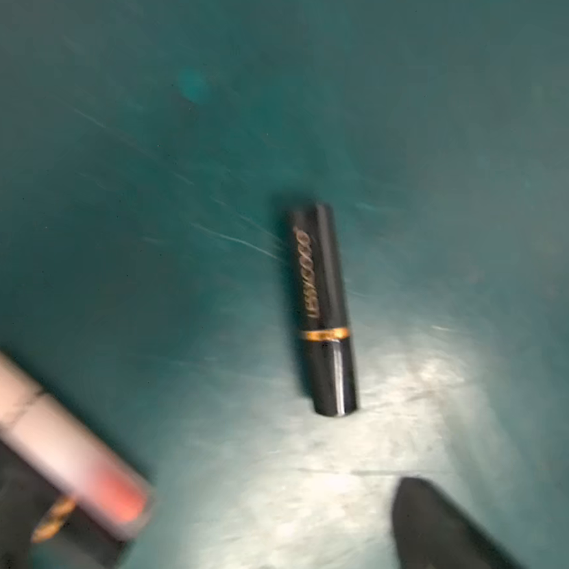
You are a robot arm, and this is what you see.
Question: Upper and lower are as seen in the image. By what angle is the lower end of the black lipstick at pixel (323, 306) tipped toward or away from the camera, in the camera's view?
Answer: 8° away

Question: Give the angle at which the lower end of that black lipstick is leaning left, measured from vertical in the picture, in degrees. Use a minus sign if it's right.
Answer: -7

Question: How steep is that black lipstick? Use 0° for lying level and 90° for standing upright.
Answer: 1°

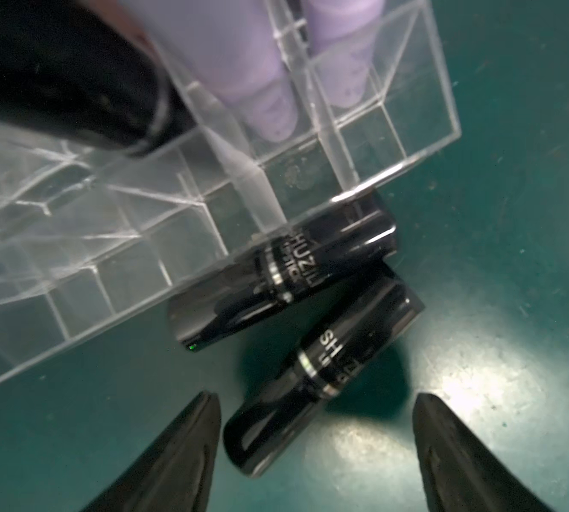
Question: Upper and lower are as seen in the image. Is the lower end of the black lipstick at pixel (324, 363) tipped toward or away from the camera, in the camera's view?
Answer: away

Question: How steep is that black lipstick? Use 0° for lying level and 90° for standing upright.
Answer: 3°

